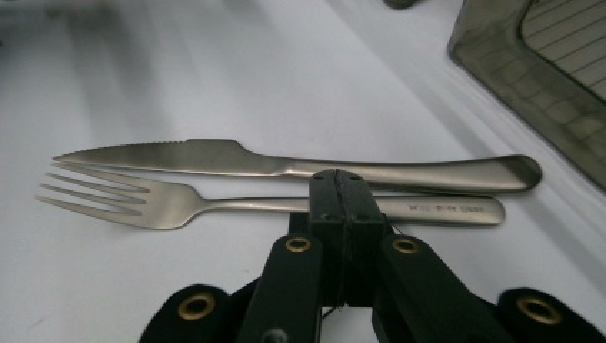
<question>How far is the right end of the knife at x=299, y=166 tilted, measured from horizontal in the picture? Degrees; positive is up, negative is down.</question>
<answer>-4</answer>
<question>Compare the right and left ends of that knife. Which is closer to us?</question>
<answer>right</answer>
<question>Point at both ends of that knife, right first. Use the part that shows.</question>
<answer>x=540, y=184 and x=55, y=147</answer>
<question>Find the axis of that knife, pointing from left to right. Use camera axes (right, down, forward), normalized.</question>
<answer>[0.98, 0.08, -0.20]</answer>
